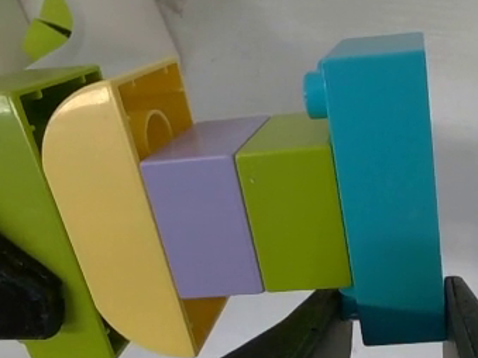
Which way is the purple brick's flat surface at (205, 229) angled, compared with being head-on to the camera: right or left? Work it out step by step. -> Normal (right, down, forward): (-0.30, 0.34, -0.89)
Result: Left
